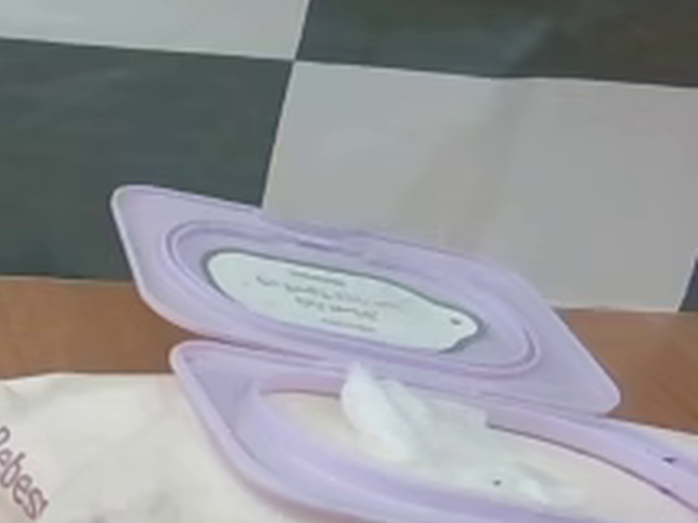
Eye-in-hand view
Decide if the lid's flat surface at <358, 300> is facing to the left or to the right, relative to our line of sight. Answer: Right
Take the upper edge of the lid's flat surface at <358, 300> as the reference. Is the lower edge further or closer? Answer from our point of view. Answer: Closer
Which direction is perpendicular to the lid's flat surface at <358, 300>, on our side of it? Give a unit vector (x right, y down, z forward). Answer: x=0.37, y=-0.84, z=-0.40
